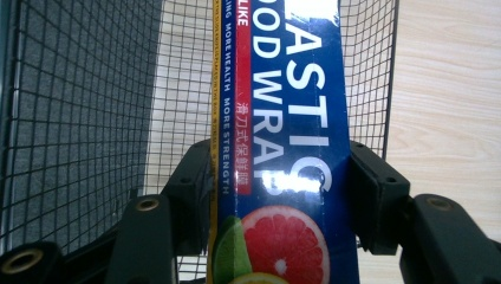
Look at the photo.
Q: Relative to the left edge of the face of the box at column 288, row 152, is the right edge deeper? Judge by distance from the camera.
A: Yep
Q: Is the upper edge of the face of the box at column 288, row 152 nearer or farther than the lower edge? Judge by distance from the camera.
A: Farther
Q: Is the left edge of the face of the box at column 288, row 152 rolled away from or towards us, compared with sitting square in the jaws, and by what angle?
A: Towards by 11 degrees
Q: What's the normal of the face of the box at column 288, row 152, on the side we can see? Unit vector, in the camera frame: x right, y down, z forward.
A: (0.19, -0.21, -0.96)
